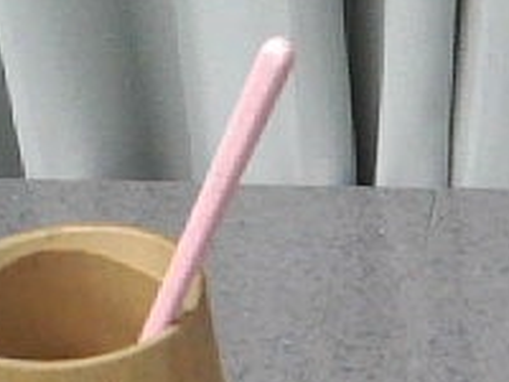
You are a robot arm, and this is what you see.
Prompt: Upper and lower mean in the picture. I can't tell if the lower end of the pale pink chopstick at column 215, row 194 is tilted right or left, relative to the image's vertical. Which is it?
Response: Left.

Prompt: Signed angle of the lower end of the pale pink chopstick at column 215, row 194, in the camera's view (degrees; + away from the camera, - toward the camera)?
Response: 39

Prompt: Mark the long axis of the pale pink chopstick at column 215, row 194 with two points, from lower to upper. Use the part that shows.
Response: column 149, row 343 and column 284, row 38

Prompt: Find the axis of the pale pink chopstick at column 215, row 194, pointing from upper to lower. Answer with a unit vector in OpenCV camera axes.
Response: [-0.36, 0.71, 0.61]

